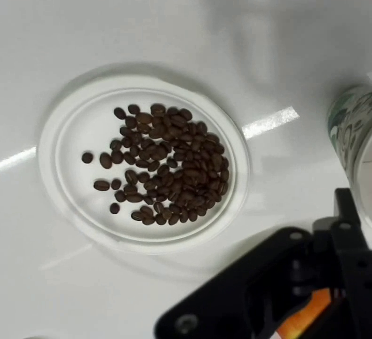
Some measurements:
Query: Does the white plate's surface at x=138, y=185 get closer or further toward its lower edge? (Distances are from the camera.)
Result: further
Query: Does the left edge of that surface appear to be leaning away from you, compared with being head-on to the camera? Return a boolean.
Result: true
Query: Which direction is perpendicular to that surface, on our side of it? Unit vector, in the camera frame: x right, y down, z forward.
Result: [-0.16, 0.39, -0.91]
